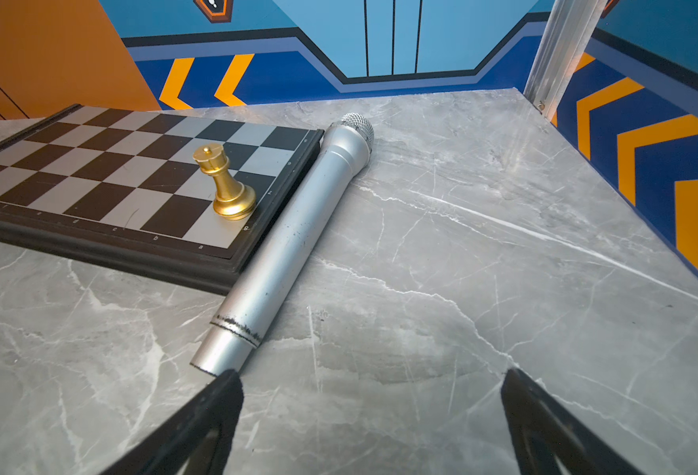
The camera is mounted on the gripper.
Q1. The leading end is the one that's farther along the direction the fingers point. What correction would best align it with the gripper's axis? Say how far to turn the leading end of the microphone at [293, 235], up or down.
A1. turn it down by 27°

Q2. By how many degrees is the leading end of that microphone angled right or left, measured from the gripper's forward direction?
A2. right by 22°

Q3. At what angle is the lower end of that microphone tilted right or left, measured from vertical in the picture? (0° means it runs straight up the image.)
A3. left by 31°

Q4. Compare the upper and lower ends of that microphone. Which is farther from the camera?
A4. the upper end

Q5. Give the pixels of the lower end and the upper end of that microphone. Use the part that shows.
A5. [210, 374] and [363, 117]

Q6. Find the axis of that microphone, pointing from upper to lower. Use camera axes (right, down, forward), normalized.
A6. x=-0.37, y=0.78, z=-0.51

